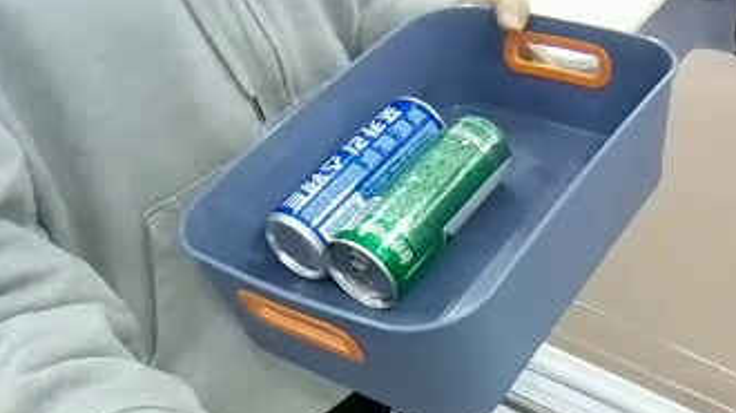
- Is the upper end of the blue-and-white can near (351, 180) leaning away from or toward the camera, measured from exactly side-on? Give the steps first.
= Ends: upper (428, 104); lower (276, 258)
Axis, lower to upper (right, down, forward): x=0.57, y=-0.62, z=0.54
Result: away from the camera
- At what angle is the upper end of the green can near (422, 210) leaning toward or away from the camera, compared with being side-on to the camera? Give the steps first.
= Ends: upper (498, 128); lower (348, 293)
Axis, lower to upper (right, down, forward): x=0.58, y=-0.63, z=0.51
Result: away from the camera by 34°
